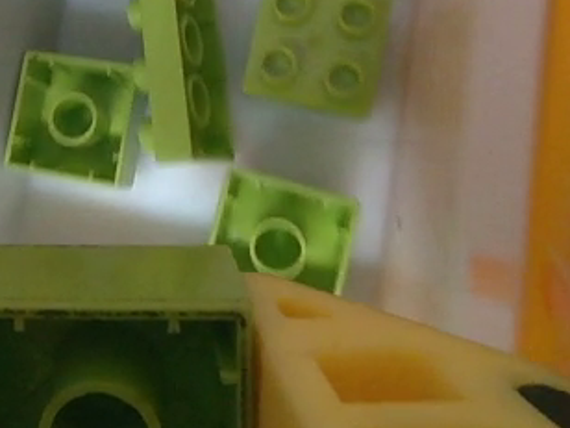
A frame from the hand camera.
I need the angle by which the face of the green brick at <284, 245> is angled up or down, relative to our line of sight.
Down by 7°
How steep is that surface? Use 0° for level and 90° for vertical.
5°
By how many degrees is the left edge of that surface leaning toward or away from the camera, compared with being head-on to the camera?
Away by 5°
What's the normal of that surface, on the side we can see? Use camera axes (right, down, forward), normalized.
(-0.08, 0.09, -0.99)
